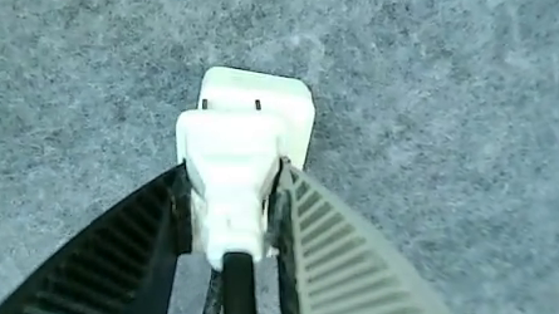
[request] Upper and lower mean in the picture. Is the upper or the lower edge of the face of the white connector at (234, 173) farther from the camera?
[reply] The upper edge.
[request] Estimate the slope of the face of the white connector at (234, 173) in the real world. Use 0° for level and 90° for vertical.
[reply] 59°.
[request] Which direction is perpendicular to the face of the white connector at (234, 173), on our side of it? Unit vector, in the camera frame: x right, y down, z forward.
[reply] (0.06, -0.53, -0.85)
